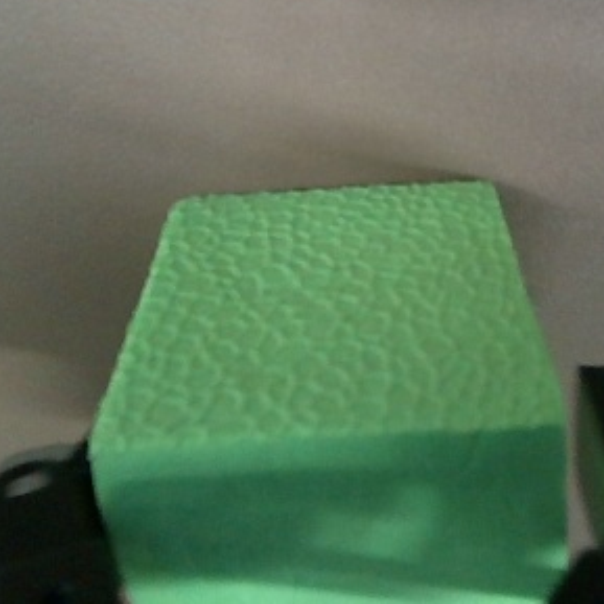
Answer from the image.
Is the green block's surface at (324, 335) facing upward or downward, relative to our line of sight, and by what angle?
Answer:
50° up.
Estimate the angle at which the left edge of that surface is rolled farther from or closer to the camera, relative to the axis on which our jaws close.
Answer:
1° farther.
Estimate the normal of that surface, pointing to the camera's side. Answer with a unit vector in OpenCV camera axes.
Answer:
x=-0.12, y=-0.79, z=-0.61
